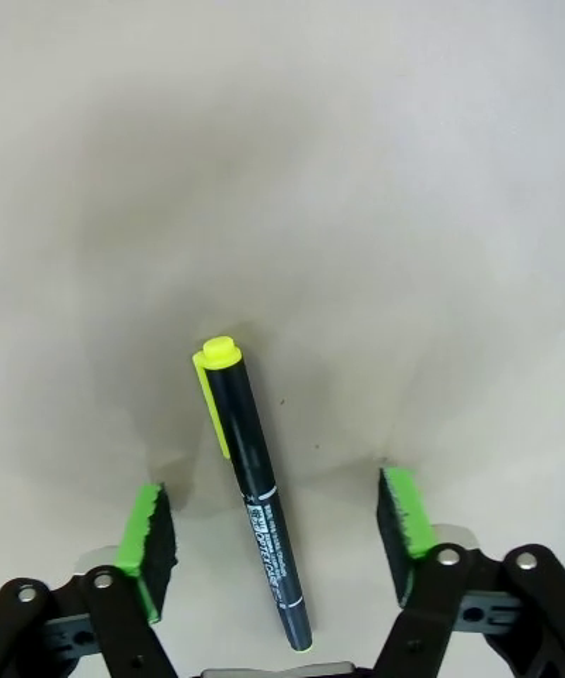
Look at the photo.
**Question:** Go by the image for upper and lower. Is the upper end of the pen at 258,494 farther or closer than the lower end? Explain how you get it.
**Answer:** Ends: upper 211,338; lower 305,650
Axis, lower to upper (right, down, forward): (-0.22, -0.91, -0.35)
Result: Closer

